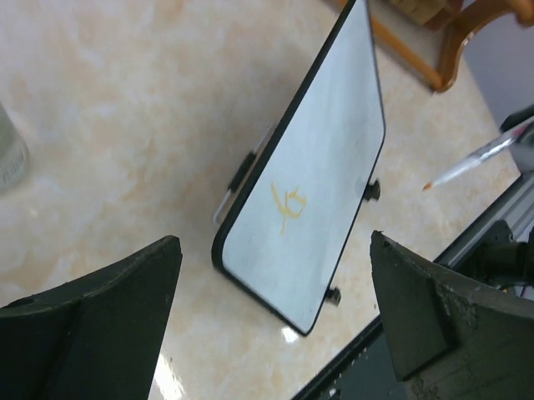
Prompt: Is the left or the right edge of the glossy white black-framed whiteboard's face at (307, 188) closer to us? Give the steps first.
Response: Normal (right, down, forward): x=0.83, y=0.19, z=-0.53
Result: Left.

